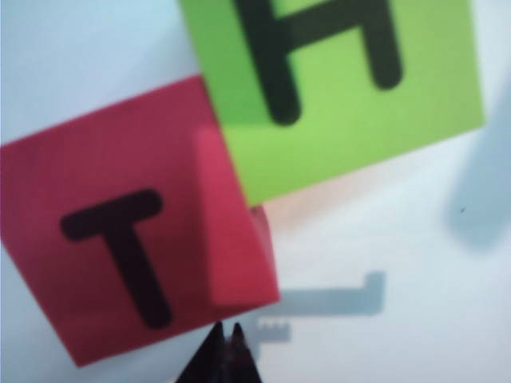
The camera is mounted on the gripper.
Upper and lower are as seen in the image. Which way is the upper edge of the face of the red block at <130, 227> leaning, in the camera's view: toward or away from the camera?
toward
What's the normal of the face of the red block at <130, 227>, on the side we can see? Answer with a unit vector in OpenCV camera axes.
x=0.06, y=0.26, z=-0.96
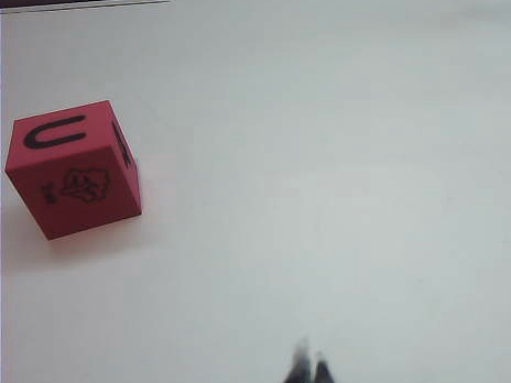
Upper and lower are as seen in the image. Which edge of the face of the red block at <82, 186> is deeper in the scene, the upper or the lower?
lower
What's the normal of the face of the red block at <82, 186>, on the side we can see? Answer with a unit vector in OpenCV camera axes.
x=0.22, y=0.60, z=-0.77
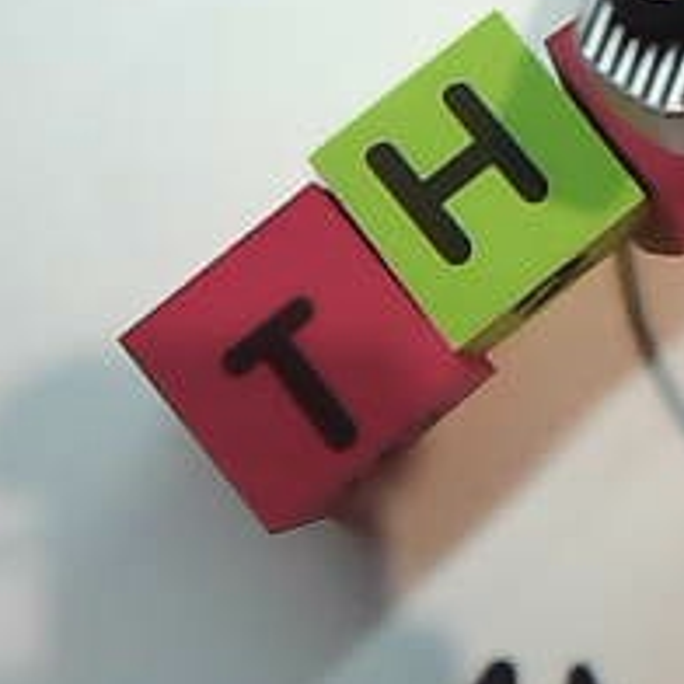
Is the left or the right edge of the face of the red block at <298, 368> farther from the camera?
left
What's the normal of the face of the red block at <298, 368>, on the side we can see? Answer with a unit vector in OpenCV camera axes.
x=-0.23, y=-0.03, z=-0.97
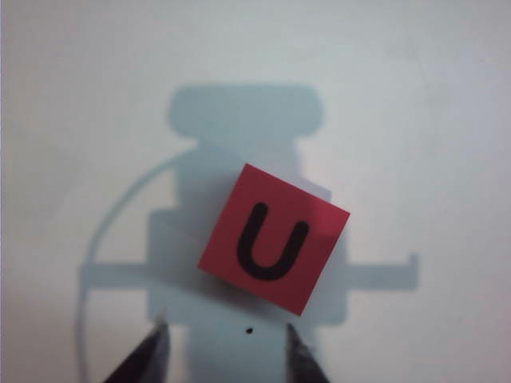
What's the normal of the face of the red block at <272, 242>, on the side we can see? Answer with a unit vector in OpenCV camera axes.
x=-0.02, y=0.01, z=-1.00
